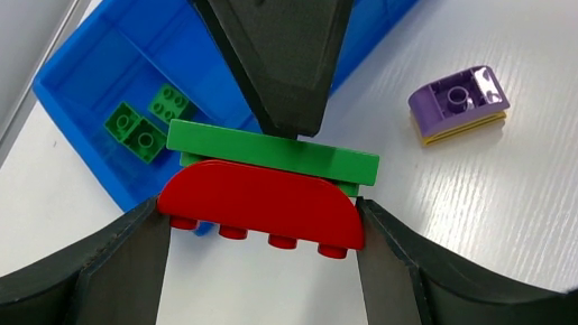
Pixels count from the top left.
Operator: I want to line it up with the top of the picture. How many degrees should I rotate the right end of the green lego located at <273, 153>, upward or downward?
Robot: Turn it up by 10 degrees.
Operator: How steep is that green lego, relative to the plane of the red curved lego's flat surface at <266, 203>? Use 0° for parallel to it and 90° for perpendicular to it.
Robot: 0 degrees.
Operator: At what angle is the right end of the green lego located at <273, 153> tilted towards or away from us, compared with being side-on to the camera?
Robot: Towards by 4 degrees.
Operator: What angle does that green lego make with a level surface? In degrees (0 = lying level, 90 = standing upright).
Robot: 20 degrees.
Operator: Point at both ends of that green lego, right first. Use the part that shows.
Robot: <376, 172> and <168, 134>
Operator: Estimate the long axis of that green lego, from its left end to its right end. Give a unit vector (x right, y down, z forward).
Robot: (0.98, 0.18, -0.02)
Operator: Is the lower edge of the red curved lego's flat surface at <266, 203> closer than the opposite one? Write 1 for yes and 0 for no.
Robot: 0
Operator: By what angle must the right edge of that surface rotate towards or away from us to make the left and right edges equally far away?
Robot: Turn it away from us by 5 degrees.
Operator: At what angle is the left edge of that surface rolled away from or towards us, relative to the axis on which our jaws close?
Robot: Away by 3 degrees.
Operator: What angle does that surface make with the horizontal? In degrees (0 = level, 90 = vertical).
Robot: 30 degrees.
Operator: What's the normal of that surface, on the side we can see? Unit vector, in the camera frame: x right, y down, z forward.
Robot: (-0.04, 0.14, -0.99)
